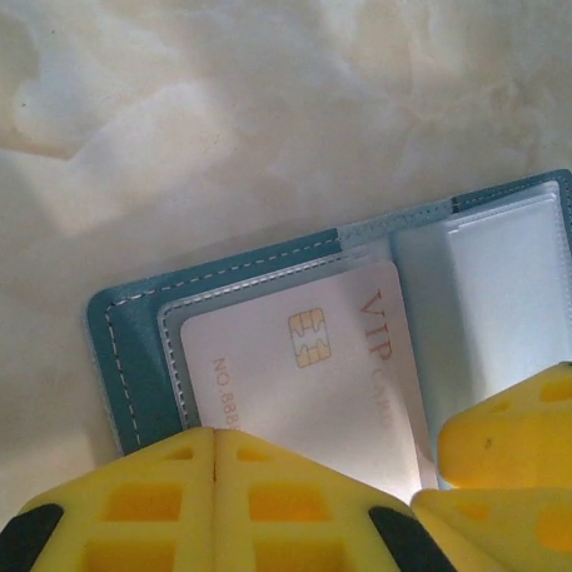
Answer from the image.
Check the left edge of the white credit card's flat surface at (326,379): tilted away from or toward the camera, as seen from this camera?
toward

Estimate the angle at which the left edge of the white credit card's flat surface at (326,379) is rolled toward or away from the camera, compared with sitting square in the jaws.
toward by 24 degrees

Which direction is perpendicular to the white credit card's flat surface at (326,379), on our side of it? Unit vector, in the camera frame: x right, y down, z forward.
[0.54, -0.01, -0.84]

